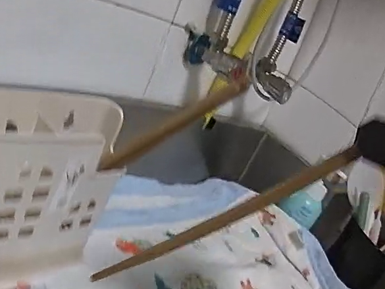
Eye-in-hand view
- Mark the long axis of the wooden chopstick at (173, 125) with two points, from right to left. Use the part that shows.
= (246, 80) and (99, 171)
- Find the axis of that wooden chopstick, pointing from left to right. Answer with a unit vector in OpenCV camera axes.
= [0.81, -0.46, -0.35]
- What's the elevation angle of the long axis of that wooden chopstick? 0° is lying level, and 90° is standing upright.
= 60°
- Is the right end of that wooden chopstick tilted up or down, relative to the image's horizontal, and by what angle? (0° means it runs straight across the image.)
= up by 32°
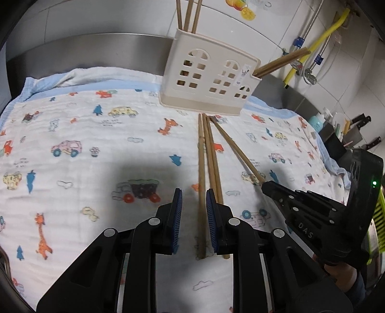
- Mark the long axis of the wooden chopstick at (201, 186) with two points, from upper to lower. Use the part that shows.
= (200, 113) and (202, 258)
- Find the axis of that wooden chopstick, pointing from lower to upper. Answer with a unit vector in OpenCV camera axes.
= [0.02, -0.78, 0.63]
